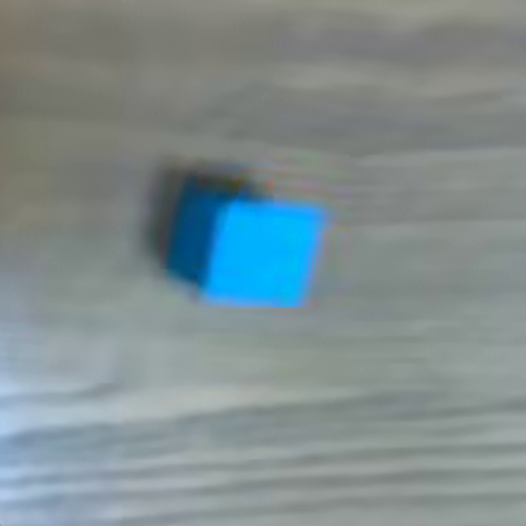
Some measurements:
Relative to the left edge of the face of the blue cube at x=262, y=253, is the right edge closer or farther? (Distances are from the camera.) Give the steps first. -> Normal (right, down, forward): x=0.45, y=0.17, z=-0.88
Result: farther
